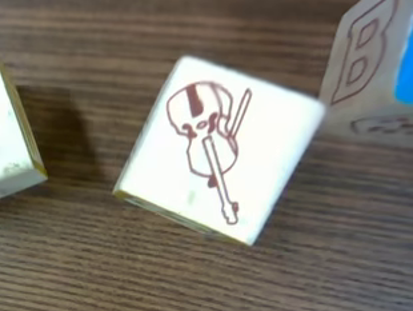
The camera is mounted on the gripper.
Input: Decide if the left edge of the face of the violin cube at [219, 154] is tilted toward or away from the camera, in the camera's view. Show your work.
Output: Normal (right, down, forward): (0.20, -0.13, -0.97)
Result: Toward the camera.
